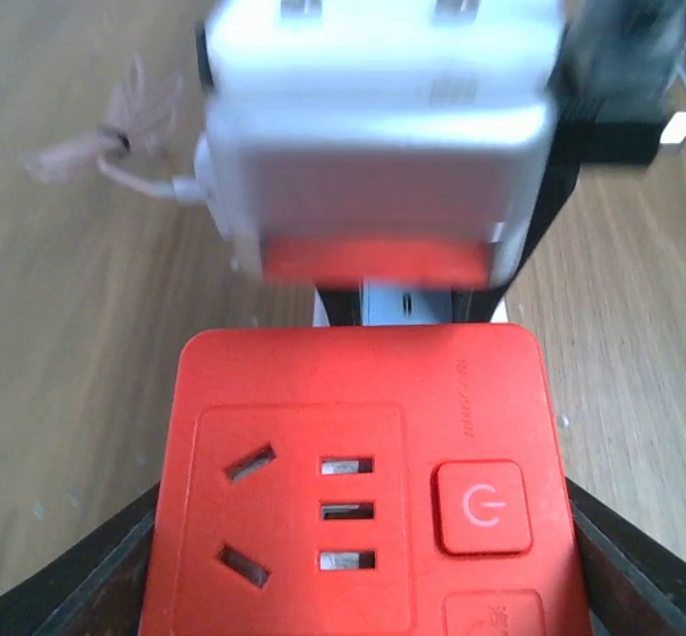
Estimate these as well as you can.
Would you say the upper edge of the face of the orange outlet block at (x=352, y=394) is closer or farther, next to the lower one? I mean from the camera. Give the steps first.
Normal (right, down, forward): x=-0.01, y=-0.48, z=-0.88
Result: farther
